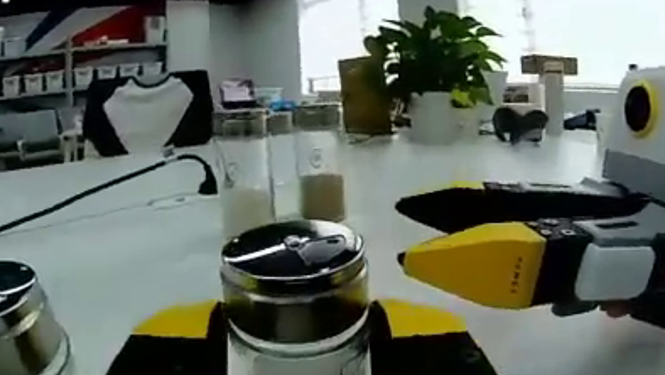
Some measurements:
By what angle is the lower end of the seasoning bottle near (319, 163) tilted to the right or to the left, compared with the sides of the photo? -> 2° to the right.
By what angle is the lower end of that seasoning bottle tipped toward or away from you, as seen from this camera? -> 12° away from me.
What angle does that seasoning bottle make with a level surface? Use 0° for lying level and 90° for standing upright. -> 90°.
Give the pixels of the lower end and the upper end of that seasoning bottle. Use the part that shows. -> (322, 221) and (317, 104)
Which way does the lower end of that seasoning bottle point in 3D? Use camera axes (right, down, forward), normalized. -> x=0.03, y=0.96, z=0.27
